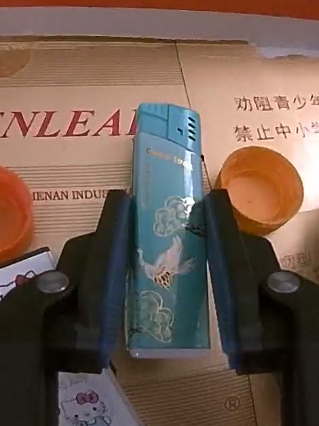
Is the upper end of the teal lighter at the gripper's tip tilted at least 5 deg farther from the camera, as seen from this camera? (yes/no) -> yes
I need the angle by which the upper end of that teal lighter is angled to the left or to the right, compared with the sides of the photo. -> 0 deg
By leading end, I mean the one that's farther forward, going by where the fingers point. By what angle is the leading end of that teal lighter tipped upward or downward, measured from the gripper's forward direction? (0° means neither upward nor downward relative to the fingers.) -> up by 40 deg
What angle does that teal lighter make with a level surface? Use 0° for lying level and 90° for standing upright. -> 2 deg
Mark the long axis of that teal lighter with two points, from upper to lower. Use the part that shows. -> (169, 104) and (170, 358)
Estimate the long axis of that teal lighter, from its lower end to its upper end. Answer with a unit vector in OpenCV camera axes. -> x=0.01, y=-0.95, z=0.32
